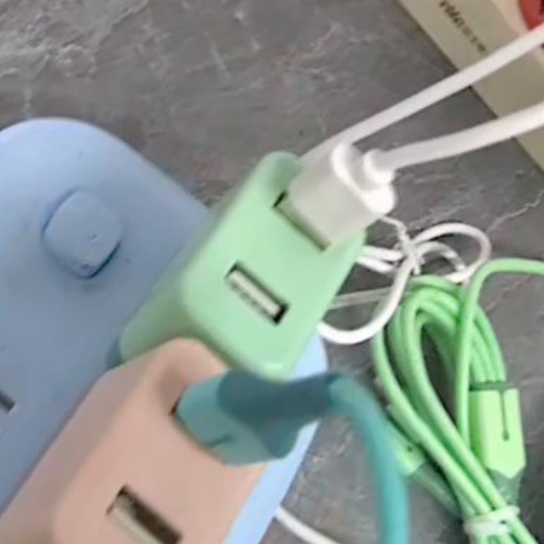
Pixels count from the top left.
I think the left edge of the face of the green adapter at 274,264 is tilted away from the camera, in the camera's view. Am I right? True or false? False.
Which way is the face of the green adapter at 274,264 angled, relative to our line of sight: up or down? Up.
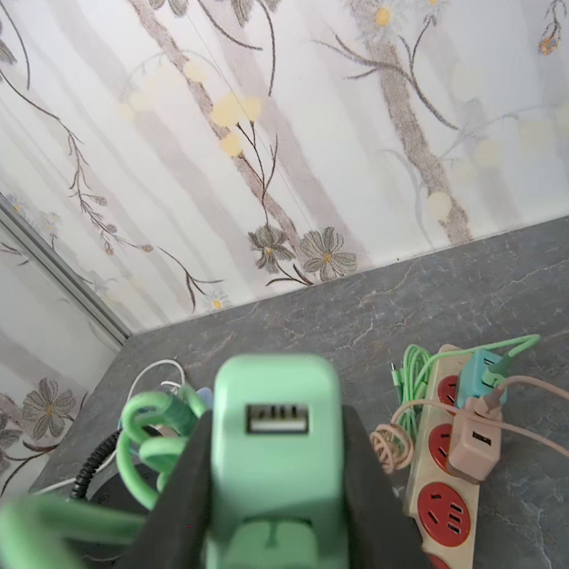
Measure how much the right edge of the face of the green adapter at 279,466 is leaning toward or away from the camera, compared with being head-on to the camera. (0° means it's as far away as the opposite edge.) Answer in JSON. {"direction": "toward", "degrees": 1}
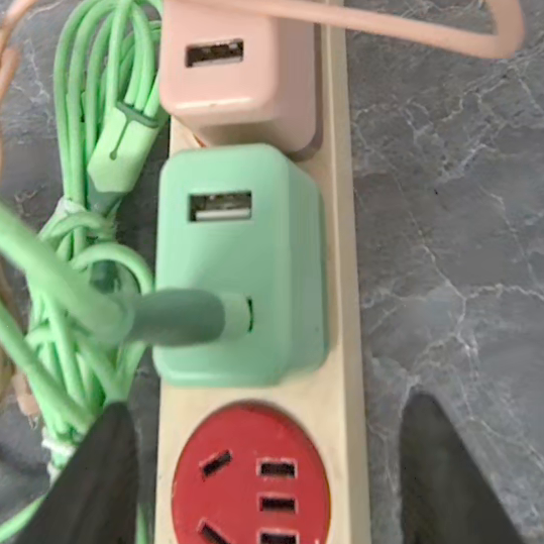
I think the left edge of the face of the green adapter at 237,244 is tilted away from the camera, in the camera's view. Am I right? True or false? True.
